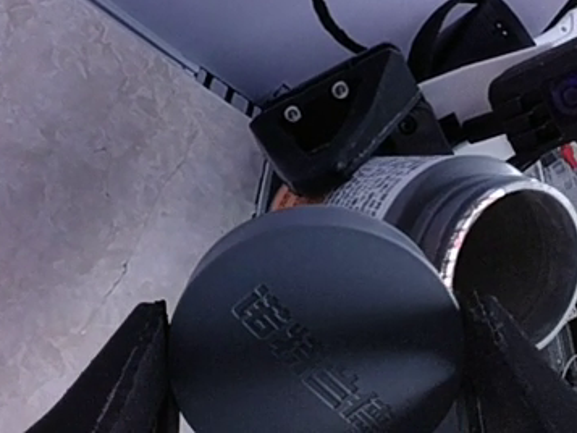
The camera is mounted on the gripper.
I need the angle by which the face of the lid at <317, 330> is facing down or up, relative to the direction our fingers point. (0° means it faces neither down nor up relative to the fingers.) Up by 36 degrees.
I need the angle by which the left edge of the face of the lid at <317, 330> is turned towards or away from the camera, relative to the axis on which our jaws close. Towards by 1 degree.
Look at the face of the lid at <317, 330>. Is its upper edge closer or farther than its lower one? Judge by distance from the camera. Closer.
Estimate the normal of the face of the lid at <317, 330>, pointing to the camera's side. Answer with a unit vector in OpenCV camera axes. x=-0.03, y=0.13, z=-0.99
